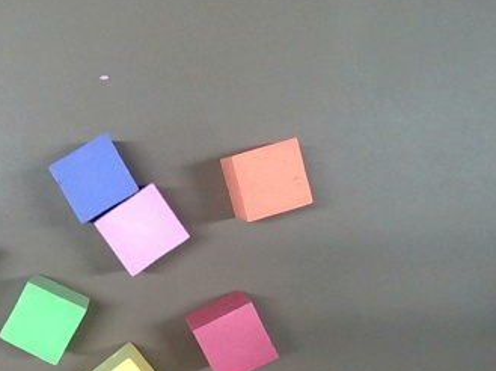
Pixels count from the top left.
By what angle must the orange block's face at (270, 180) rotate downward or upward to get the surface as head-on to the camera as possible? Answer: Turn it 1° downward
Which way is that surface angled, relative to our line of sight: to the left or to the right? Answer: To the right
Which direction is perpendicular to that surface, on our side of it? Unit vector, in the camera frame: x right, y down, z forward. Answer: x=0.22, y=-0.01, z=-0.98
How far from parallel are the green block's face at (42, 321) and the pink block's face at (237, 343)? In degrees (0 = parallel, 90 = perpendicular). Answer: 1°
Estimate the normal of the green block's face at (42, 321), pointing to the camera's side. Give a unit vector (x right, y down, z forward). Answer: x=0.23, y=-0.02, z=-0.97
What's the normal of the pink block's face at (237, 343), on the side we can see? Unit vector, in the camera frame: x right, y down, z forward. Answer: x=0.21, y=0.00, z=-0.98
